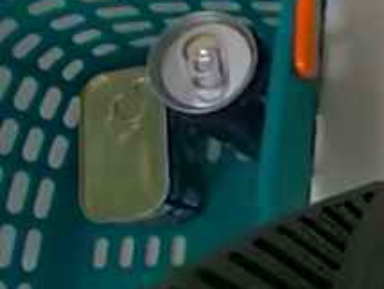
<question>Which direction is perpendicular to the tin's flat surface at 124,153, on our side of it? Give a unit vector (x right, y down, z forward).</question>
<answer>(-0.46, -0.31, -0.83)</answer>
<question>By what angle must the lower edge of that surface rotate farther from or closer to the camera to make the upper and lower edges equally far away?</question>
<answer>Turn it farther from the camera by 20 deg.</answer>
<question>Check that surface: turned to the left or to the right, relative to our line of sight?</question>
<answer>Left.</answer>
